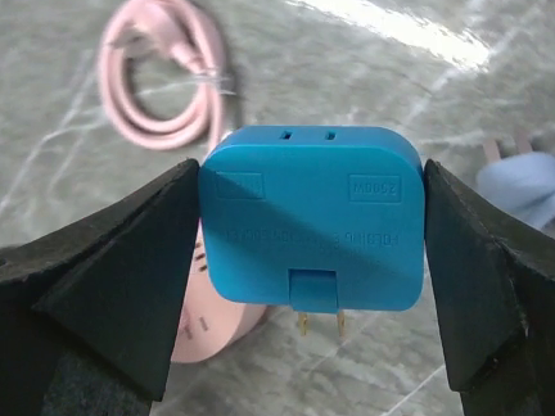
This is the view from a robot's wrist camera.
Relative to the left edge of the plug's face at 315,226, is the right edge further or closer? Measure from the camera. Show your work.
Normal (right, down, forward): (-0.25, 0.46, -0.85)
Result: Closer.

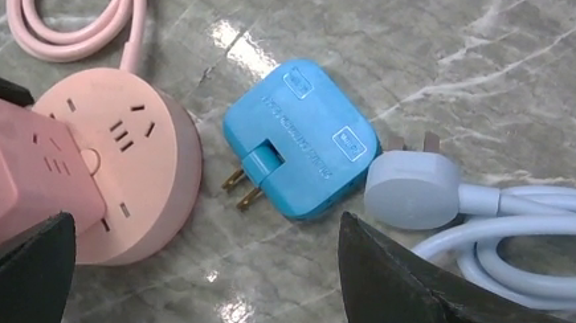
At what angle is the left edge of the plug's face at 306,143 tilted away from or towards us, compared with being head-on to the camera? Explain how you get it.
Normal (right, down, forward): (-0.25, -0.18, -0.95)
Result: 13 degrees away.

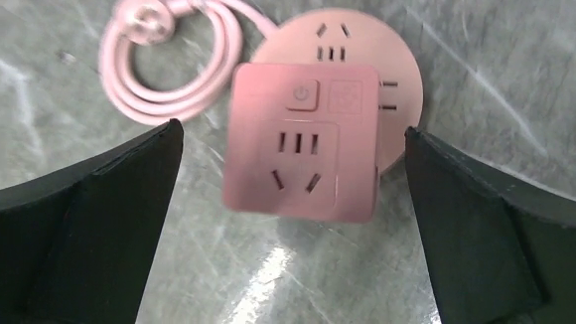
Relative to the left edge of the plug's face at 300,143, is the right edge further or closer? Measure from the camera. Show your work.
Normal (right, down, forward): (-0.24, -0.03, -0.97)
Result: Closer.

